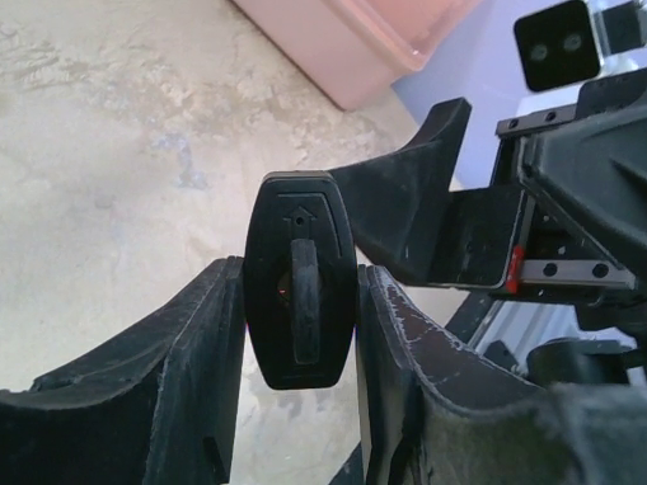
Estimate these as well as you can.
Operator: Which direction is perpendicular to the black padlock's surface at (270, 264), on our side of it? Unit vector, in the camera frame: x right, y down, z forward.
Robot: (0.03, 0.12, -0.99)
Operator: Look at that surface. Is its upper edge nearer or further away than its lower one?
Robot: Nearer.
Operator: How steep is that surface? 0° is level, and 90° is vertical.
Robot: 49 deg.
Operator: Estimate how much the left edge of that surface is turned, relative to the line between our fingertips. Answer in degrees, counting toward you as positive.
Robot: 2
